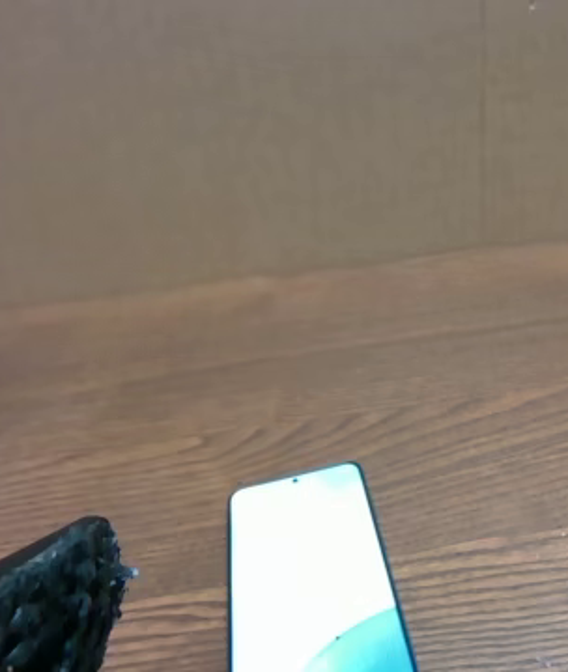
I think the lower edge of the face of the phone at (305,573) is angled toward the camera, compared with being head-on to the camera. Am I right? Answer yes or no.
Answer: yes
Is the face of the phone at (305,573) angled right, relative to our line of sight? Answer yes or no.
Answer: no
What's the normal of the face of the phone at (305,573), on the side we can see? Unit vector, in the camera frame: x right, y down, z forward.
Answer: x=-0.19, y=-0.86, z=-0.47
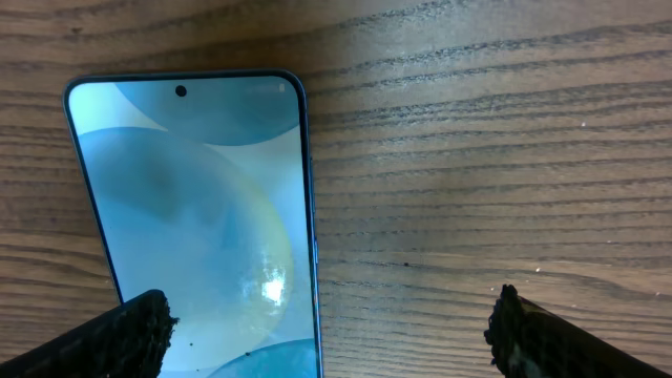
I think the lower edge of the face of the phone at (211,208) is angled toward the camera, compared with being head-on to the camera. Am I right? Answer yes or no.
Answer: no
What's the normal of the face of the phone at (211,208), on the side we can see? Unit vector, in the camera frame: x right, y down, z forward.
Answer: x=0.01, y=0.32, z=-0.95
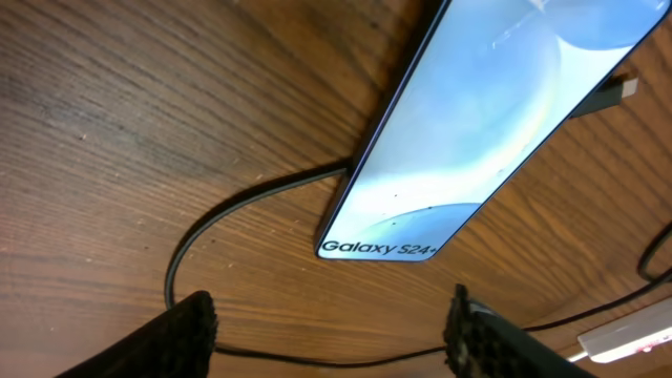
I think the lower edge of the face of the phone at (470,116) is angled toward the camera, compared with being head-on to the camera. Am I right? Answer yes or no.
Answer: no
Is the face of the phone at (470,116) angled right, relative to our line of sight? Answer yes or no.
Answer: yes
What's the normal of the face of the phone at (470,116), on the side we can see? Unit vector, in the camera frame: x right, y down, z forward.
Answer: x=0.15, y=0.74, z=-0.66
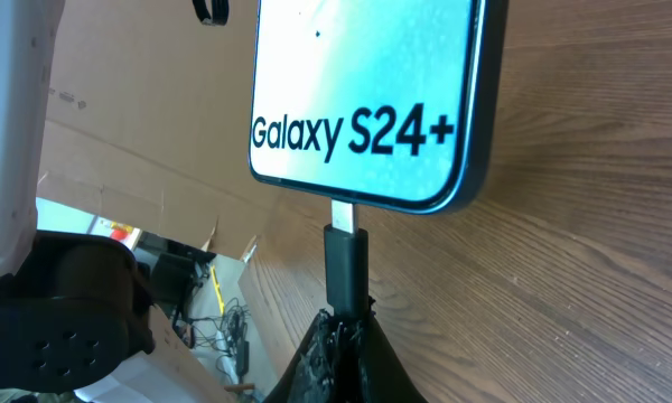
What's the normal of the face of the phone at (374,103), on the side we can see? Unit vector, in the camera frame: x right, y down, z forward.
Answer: x=-0.76, y=-0.04, z=-0.65
